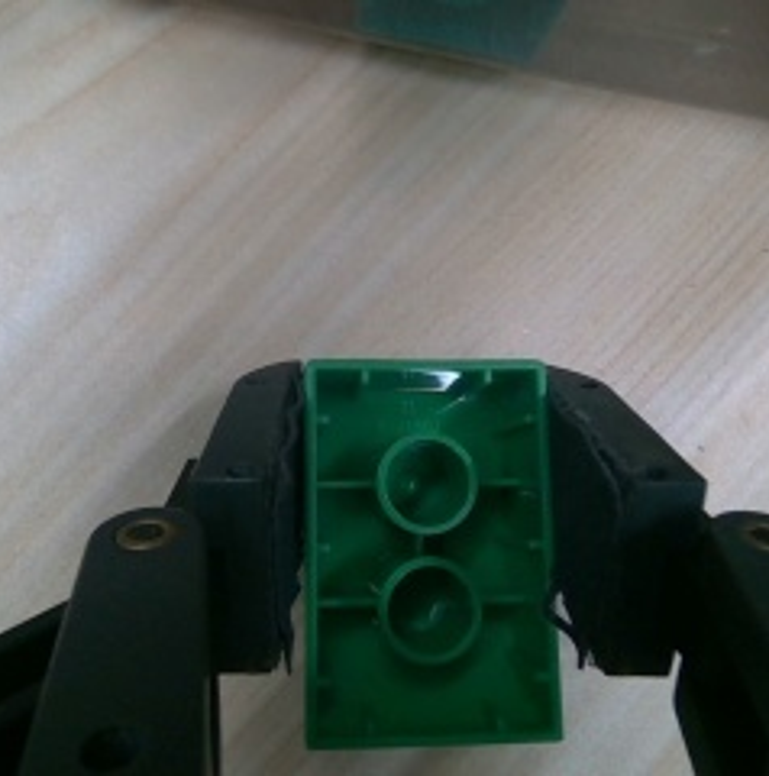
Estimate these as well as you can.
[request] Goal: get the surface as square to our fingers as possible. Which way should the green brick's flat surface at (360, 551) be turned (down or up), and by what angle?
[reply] turn it down by 30 degrees
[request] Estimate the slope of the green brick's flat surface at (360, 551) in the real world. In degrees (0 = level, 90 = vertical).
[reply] 4 degrees
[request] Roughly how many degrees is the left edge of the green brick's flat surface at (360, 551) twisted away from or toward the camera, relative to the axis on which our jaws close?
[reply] toward the camera by 4 degrees
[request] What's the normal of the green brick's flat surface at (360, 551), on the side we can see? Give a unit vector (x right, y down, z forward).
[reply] [0.10, -0.22, -0.97]
